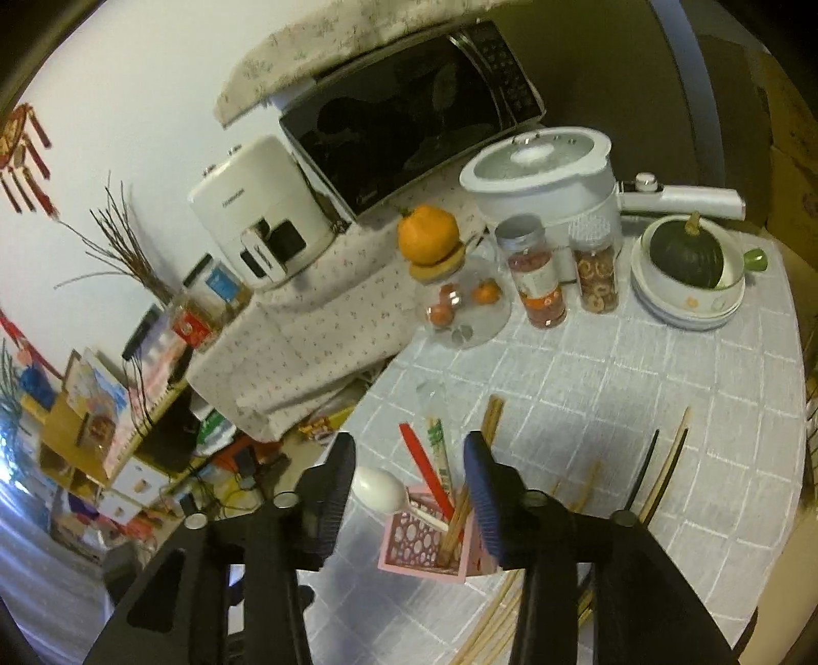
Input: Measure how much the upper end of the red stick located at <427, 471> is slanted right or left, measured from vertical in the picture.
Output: 28° left
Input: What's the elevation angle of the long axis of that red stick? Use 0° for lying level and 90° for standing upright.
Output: 56°
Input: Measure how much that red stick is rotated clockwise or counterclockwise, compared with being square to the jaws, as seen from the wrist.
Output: 25° counterclockwise
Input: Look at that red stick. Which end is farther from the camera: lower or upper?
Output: The lower end
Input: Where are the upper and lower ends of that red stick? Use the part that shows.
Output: <402, 422> and <452, 518>
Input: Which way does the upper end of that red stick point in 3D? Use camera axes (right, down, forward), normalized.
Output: x=-0.41, y=-0.90, z=-0.10
